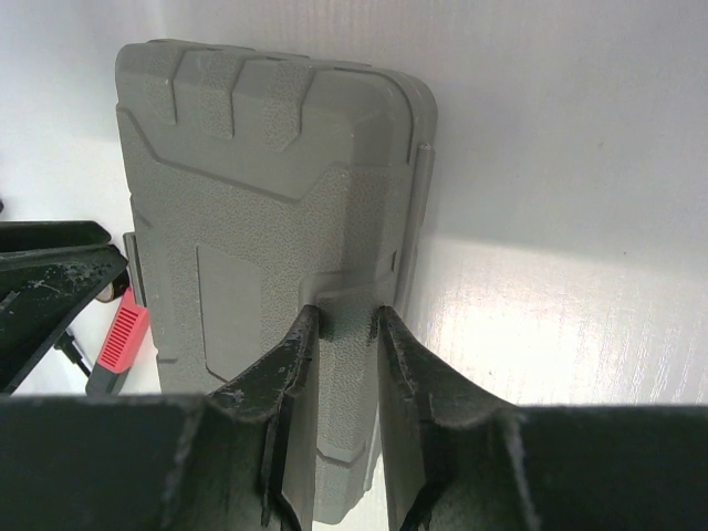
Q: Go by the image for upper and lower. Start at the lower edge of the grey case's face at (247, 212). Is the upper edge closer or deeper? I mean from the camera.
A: Closer.
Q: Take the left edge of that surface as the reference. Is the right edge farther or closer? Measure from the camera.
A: Closer.
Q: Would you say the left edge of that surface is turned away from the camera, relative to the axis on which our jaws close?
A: Yes.
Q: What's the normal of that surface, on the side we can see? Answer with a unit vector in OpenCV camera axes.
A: (-0.49, 0.37, -0.79)
